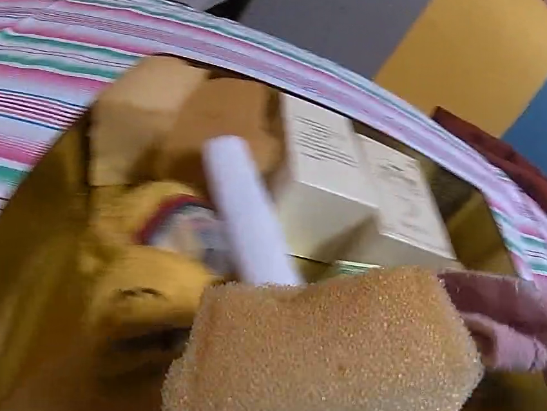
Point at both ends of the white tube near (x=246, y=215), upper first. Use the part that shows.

(x=220, y=136) and (x=274, y=294)

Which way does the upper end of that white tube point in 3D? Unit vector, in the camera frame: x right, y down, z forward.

x=-0.30, y=-0.77, z=0.57

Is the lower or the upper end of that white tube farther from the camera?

Upper.

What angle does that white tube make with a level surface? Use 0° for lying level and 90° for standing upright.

3°.

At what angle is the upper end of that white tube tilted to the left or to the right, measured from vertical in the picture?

19° left.

